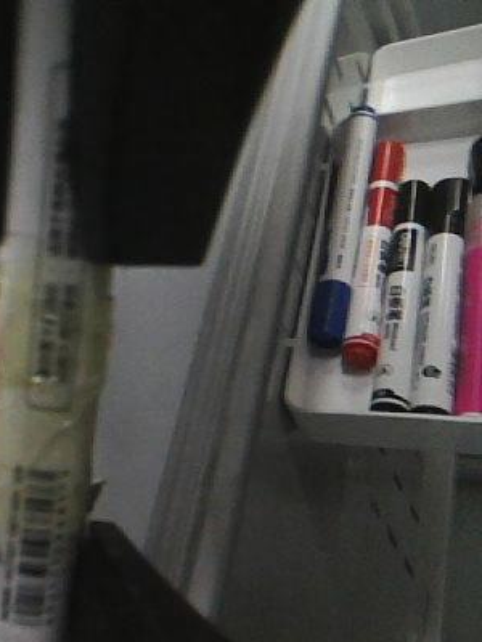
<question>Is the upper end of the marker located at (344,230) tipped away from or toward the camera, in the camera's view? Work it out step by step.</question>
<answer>Ends: upper (365,106); lower (323,347)
Axis, lower to upper (right, down, forward): [0.17, -0.84, 0.52]
Result: away</answer>
